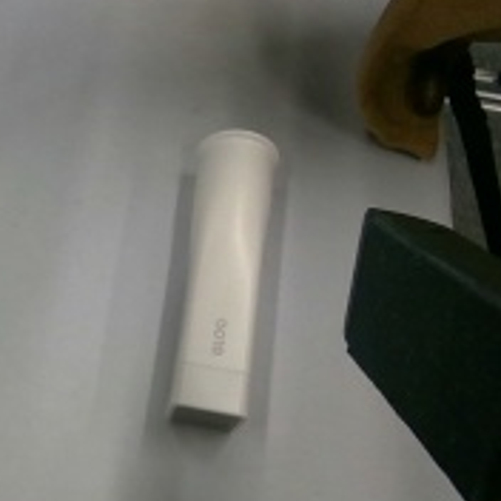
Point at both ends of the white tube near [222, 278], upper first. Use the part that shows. [237, 131] and [206, 424]
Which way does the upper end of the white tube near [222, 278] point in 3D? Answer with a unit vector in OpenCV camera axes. x=0.07, y=-0.87, z=0.49
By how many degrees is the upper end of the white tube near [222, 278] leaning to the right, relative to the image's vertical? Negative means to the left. 6
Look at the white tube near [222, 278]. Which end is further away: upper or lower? upper
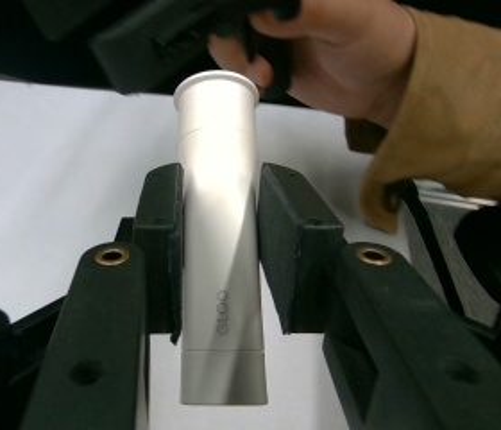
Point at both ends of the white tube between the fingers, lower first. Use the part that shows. [221, 404] and [220, 72]
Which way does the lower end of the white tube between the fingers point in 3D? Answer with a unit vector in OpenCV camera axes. x=0.04, y=0.89, z=-0.45
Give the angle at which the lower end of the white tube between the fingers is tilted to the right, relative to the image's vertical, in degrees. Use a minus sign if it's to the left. 0
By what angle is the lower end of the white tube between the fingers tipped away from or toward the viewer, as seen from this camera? 28° toward
